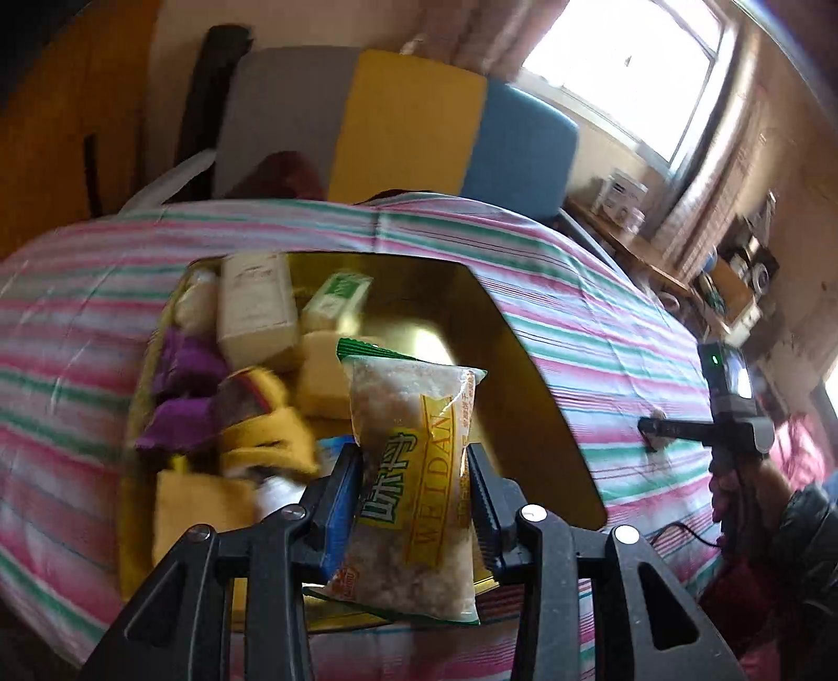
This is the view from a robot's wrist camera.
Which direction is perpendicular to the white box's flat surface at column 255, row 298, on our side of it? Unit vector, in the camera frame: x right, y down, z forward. [0.23, -0.64, -0.73]
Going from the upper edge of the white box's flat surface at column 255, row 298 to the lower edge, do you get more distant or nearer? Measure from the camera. Nearer.
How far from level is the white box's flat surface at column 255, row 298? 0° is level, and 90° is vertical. 6 degrees.
